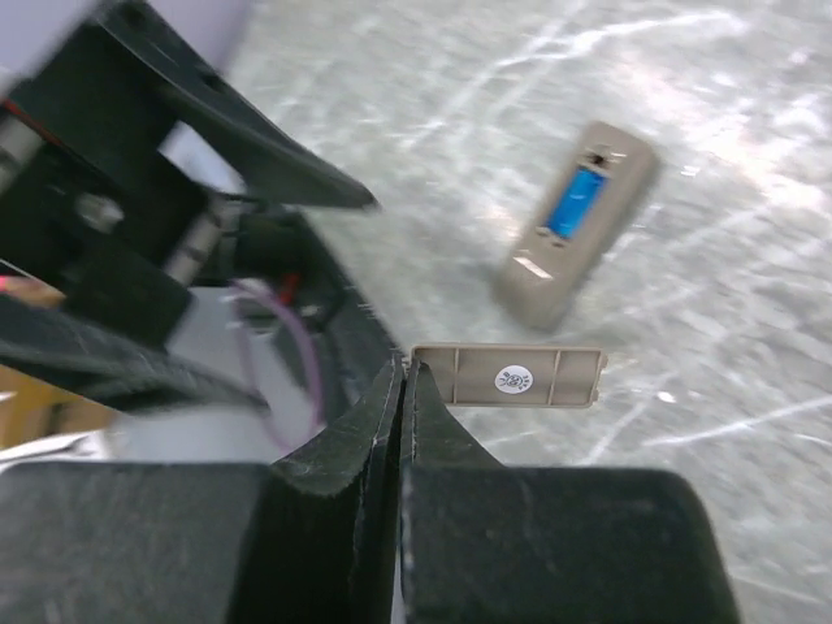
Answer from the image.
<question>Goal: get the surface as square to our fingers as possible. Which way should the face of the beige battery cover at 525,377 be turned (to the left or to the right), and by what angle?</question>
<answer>Turn it right by 1°</answer>
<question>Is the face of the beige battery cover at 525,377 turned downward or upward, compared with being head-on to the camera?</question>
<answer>Down</answer>
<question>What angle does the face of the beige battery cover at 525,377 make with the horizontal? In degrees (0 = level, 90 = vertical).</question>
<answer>44°</answer>
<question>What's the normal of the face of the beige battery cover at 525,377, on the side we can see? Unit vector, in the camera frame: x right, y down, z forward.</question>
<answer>x=-0.04, y=0.43, z=-0.90</answer>
